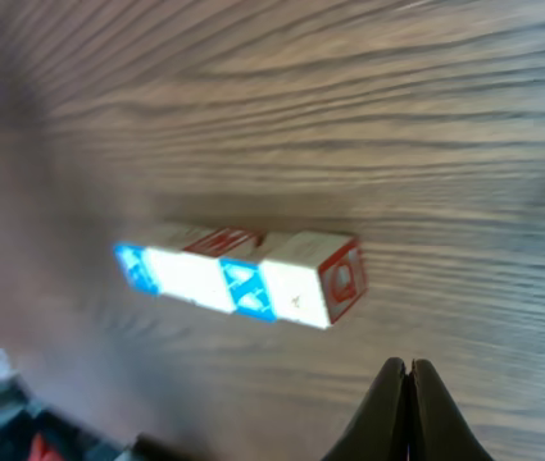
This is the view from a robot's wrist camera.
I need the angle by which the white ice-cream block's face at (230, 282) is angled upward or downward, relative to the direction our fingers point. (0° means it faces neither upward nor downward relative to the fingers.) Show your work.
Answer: Normal (right, down, forward): (-0.68, 0.41, -0.61)
Fingers: (0.29, -0.42, 0.86)
Result: 3 deg downward
